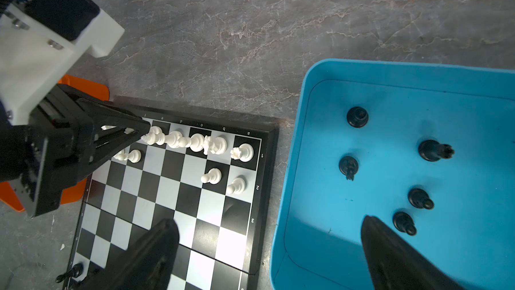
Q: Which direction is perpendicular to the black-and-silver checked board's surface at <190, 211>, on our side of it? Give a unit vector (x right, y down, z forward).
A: x=-0.36, y=0.00, z=-0.93
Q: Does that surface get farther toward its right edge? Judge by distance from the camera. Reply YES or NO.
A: NO
